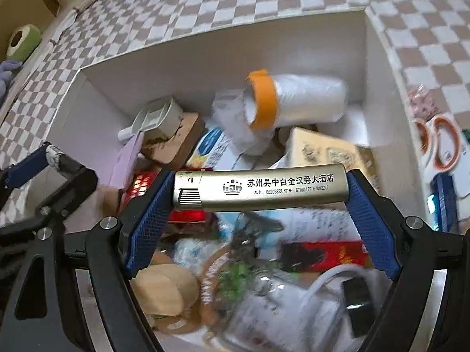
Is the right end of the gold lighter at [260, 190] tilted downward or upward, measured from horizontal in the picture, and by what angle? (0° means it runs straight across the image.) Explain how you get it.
Ends: right [348, 179]; left [172, 195]
Result: 5° up
